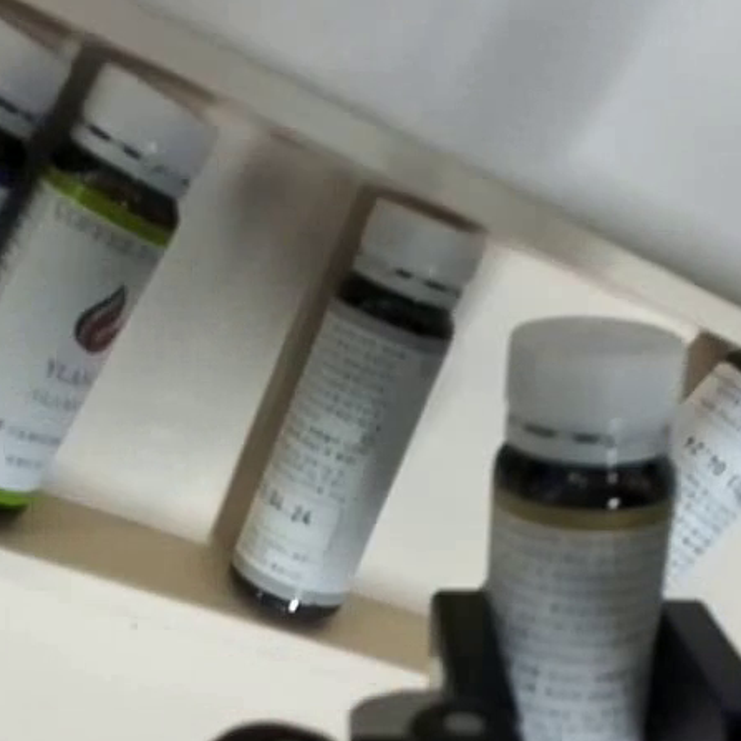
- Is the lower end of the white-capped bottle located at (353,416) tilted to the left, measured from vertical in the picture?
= yes
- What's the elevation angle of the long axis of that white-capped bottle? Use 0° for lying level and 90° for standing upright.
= 1°
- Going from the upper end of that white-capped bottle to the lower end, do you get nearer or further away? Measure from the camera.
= further away
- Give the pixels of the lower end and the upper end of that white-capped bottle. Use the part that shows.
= (275,612) and (434,212)
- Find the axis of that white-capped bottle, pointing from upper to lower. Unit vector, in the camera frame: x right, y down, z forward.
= (-0.37, 0.92, 0.14)
